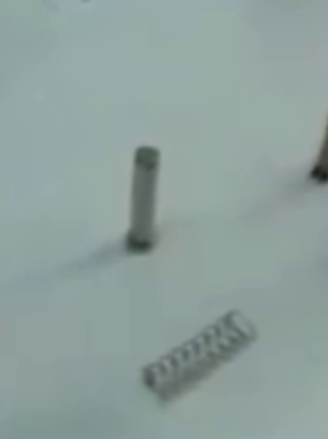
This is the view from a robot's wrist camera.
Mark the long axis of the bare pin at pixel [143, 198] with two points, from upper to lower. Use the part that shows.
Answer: [146, 146] and [141, 251]
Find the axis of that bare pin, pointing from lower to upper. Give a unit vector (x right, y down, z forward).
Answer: x=0.07, y=-0.69, z=-0.72
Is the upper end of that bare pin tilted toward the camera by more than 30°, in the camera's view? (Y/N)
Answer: Y
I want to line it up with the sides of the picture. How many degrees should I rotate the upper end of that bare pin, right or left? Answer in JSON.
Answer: {"turn": "left", "degrees": 3}
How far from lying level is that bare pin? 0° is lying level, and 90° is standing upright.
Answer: 89°.
